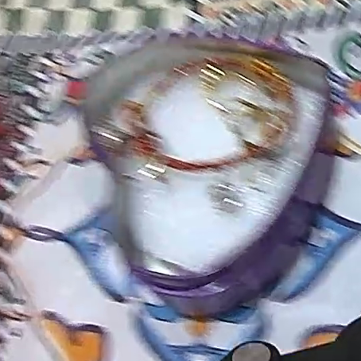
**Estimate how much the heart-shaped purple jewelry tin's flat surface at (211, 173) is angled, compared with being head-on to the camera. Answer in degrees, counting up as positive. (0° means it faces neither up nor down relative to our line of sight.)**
37

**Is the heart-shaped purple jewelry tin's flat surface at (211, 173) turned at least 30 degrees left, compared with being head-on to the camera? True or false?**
false

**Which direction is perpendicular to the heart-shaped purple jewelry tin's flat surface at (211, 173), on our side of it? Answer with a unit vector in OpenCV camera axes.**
[-0.29, -0.57, -0.77]

